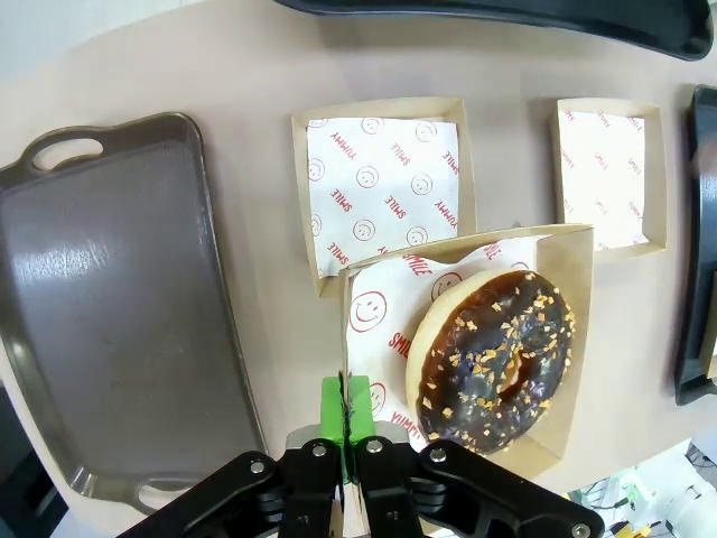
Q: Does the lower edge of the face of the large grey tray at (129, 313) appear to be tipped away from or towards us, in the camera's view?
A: away
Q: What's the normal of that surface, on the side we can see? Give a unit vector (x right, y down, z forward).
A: x=0.05, y=0.23, z=-0.97
